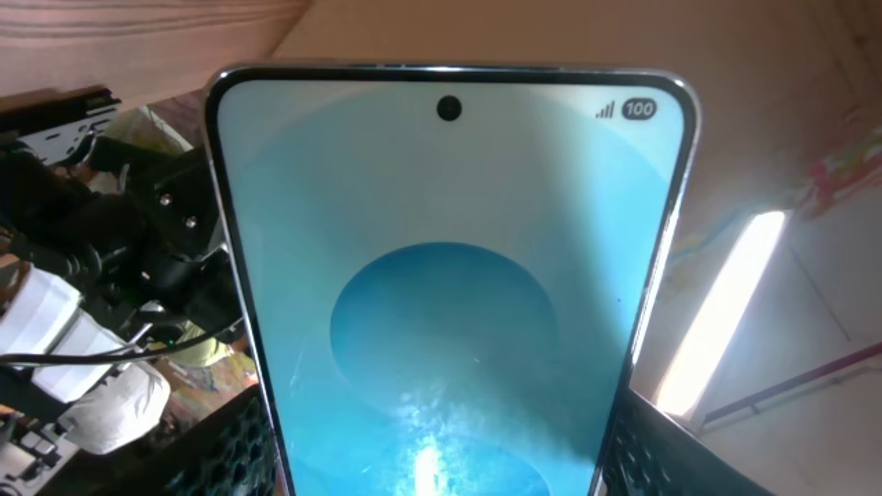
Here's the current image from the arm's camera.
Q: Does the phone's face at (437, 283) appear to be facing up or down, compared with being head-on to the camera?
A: Down.
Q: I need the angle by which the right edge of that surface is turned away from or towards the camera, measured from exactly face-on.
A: Towards the camera by 2°.
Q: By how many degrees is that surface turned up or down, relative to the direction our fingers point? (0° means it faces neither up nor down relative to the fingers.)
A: Up by 3°.
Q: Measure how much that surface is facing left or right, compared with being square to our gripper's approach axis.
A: Left by 1°.
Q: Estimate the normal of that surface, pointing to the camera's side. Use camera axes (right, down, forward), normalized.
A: (-0.02, 0.39, -0.92)
